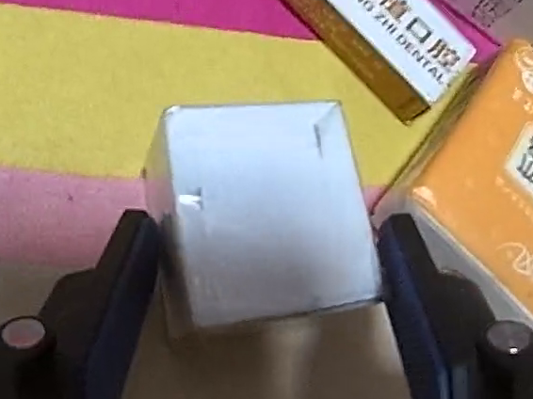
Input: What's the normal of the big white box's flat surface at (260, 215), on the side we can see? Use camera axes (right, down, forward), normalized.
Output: x=0.25, y=-0.26, z=-0.93
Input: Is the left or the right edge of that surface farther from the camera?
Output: the right edge
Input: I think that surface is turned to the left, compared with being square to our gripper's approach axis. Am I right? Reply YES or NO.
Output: NO
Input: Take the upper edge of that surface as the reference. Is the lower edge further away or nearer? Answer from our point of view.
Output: nearer
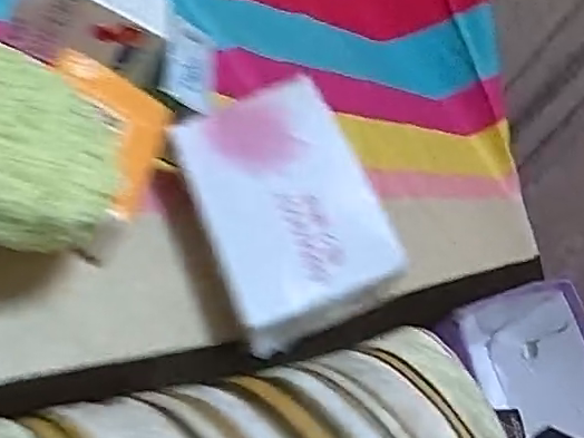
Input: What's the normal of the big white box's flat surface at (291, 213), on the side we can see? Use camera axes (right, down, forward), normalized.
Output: x=0.05, y=-0.42, z=-0.90
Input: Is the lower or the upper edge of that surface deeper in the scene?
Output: the upper edge
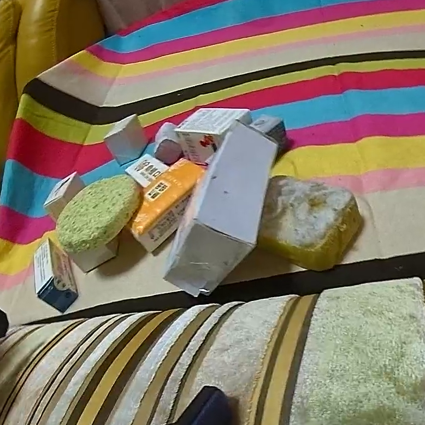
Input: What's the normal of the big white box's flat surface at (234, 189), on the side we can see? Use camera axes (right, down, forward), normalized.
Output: x=0.38, y=-0.54, z=-0.75
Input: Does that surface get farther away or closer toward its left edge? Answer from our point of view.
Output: closer
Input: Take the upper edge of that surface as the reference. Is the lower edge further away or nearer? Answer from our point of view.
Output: nearer
